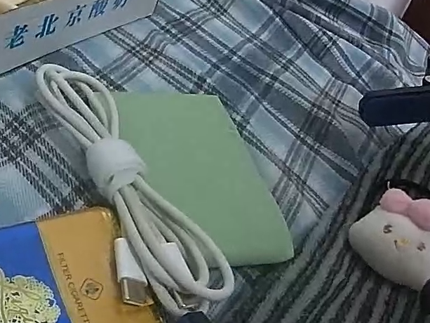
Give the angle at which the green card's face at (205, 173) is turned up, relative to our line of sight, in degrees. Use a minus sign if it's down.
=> 46
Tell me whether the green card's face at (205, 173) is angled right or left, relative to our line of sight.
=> Right
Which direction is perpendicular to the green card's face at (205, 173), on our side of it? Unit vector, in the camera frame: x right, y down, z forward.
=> x=0.35, y=-0.69, z=-0.63
